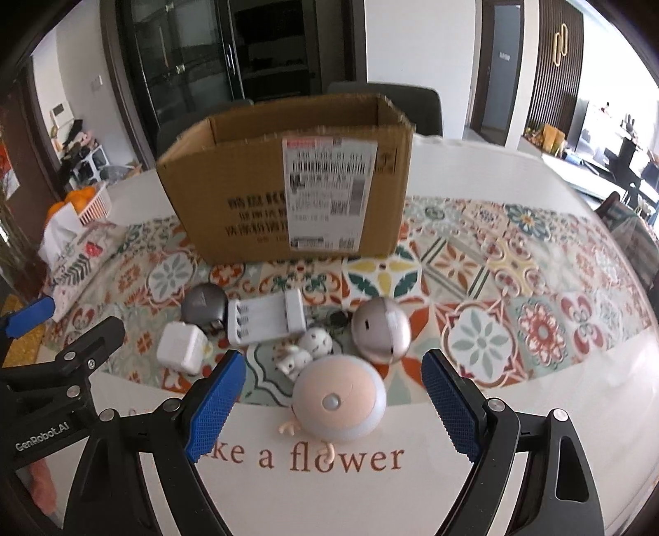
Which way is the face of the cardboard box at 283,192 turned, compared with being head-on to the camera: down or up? Down.
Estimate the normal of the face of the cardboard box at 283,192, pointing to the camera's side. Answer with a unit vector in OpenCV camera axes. [0.03, 0.75, -0.66]
